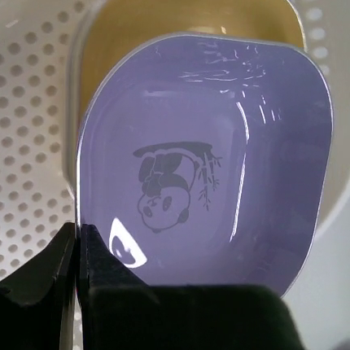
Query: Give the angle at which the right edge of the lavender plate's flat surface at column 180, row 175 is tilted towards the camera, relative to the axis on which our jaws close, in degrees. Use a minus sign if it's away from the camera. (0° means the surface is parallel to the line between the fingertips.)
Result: -13
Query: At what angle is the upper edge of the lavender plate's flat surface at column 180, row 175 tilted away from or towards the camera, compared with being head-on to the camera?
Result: towards the camera by 11 degrees
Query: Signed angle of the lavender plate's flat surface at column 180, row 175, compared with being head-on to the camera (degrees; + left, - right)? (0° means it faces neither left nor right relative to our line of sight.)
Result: -28
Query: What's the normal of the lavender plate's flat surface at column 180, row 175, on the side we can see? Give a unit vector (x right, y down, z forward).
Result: (0.45, 0.16, -0.88)
